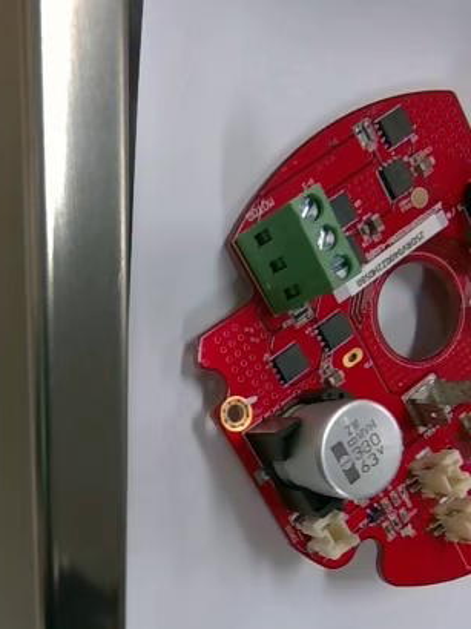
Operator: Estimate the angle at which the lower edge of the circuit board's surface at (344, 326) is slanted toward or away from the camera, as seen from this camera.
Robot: 1° toward
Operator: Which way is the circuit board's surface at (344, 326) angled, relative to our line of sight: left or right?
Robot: Right
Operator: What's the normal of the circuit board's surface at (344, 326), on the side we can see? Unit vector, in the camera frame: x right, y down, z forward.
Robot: x=0.49, y=-0.05, z=-0.87
